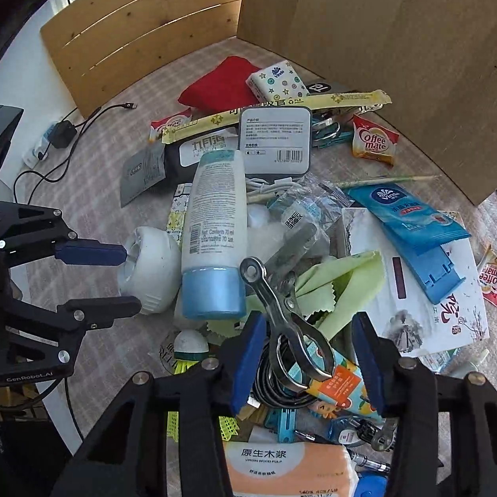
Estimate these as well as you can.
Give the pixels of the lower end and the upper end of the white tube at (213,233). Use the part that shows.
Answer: (212,319) and (222,148)
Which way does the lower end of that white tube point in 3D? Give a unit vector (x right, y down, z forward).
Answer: x=0.02, y=0.91, z=-0.42
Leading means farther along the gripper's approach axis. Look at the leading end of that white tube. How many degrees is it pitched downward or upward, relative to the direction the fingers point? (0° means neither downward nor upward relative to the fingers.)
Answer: 52° up
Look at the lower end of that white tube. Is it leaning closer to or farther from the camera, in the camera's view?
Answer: closer
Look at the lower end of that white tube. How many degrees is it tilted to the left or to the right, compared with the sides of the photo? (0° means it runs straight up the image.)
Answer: 3° left
